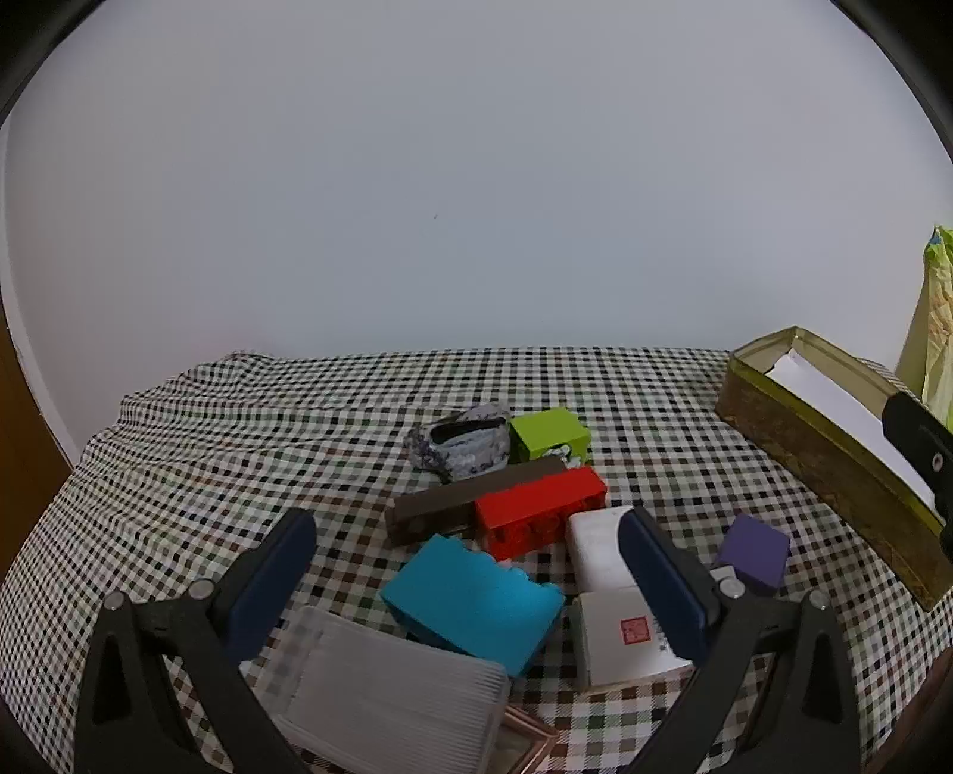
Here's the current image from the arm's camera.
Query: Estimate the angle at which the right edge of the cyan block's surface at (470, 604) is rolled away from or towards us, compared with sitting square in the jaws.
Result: 5 degrees towards.
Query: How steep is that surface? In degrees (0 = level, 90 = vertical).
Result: 1 degree.
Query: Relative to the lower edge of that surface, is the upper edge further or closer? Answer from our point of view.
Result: Further.
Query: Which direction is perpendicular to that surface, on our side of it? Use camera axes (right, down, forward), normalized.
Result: (-0.06, -0.85, -0.53)
